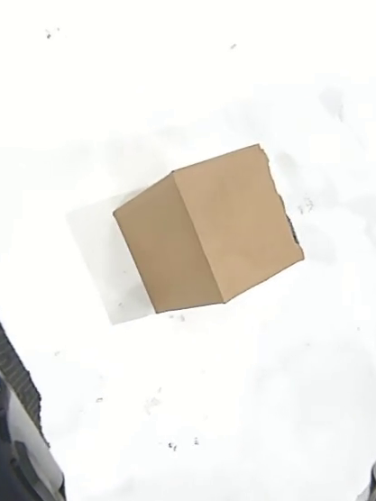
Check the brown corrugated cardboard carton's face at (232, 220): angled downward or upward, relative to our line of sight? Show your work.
Normal (right, down, forward): x=0.51, y=-0.12, z=-0.85
Result: Up.
